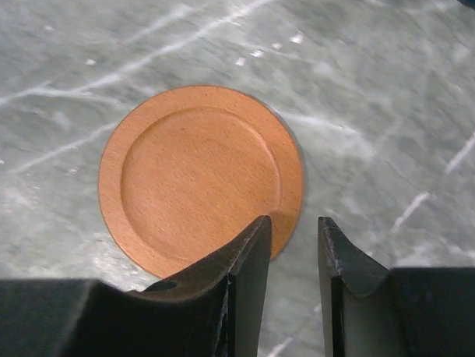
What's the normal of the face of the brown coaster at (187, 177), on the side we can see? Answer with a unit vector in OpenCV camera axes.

(-0.07, -0.02, -1.00)

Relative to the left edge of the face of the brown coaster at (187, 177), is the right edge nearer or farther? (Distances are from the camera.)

Nearer

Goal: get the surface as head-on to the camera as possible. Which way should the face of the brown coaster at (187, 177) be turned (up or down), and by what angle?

Turn it 2° down

